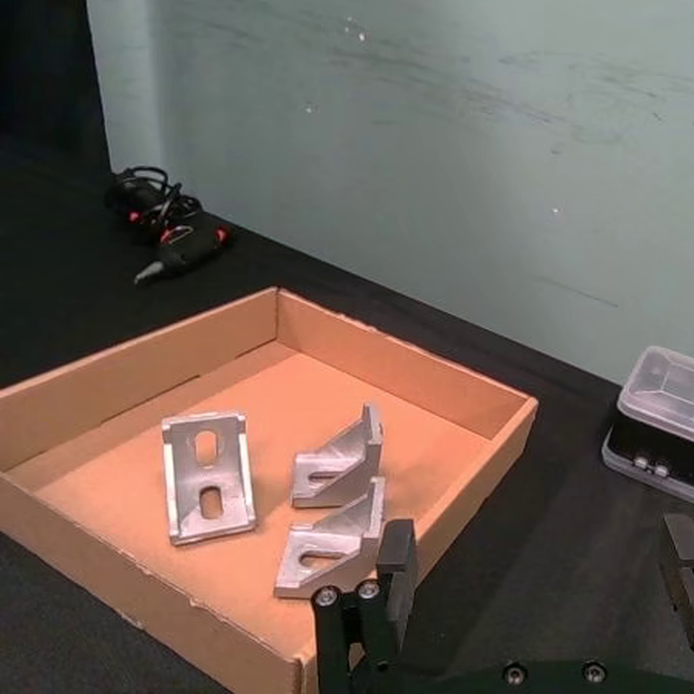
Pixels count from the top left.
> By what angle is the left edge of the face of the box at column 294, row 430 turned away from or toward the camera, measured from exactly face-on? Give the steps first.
Normal (right, down, forward): x=0.08, y=-0.86, z=-0.51
Result: 3 deg toward.
